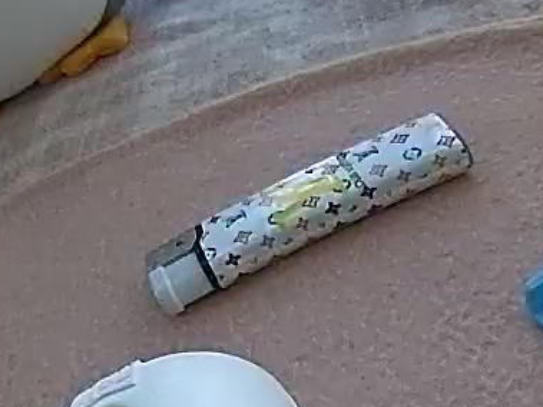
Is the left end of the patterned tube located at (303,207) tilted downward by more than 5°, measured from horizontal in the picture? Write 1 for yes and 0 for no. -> 1
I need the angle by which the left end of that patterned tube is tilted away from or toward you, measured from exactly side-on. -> toward by 1°
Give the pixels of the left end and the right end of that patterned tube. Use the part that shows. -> (150,292) and (463,134)
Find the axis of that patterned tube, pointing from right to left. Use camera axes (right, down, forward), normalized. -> x=-0.88, y=0.48, z=0.00
